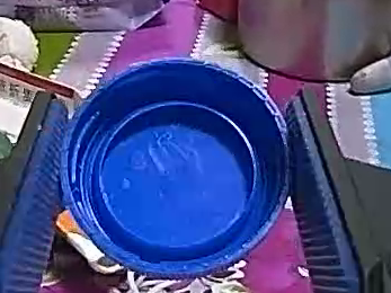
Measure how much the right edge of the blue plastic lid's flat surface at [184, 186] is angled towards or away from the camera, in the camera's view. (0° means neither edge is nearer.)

Towards the camera by 1°.

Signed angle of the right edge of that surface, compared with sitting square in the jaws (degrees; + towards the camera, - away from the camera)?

1

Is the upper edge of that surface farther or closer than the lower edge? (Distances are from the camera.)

Farther.

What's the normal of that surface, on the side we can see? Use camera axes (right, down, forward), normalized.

[0.00, -0.47, -0.88]

